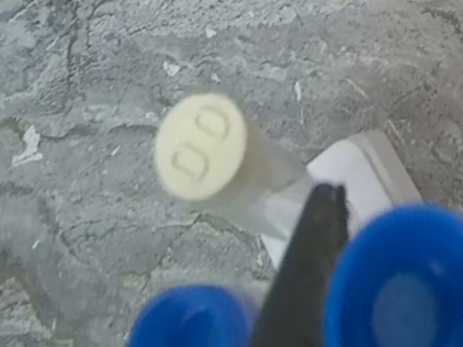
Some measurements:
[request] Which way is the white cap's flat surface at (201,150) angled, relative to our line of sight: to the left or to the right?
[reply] Left.
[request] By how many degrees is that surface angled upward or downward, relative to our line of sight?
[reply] 11 degrees up.
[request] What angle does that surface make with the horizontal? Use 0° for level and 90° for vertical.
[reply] 6 degrees.
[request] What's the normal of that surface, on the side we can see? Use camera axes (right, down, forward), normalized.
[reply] (-0.25, -0.15, -0.96)
